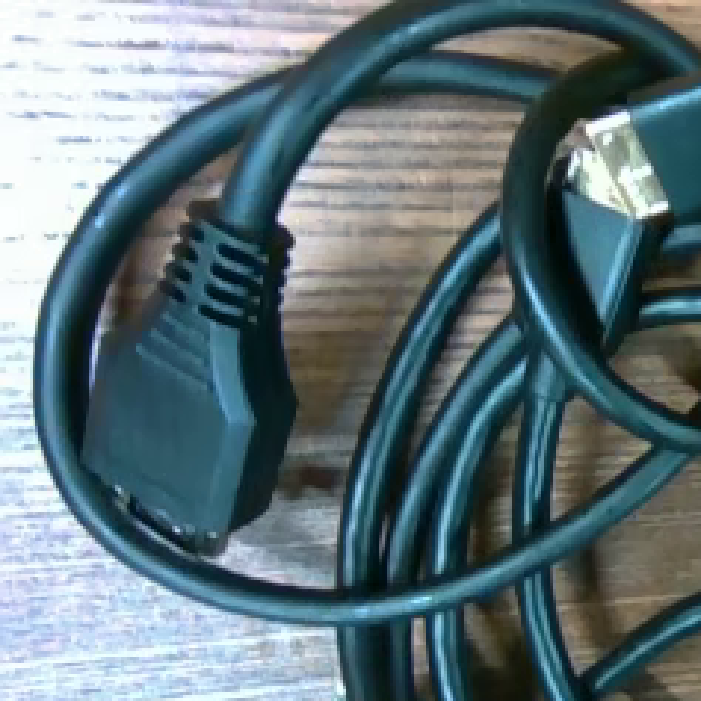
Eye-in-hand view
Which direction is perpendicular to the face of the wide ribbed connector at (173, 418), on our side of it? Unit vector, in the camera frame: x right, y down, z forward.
x=-0.58, y=0.12, z=-0.80
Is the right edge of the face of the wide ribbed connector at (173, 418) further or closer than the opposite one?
Closer
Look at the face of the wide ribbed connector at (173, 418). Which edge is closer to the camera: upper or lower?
The upper edge
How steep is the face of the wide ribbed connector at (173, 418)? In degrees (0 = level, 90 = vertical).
23°
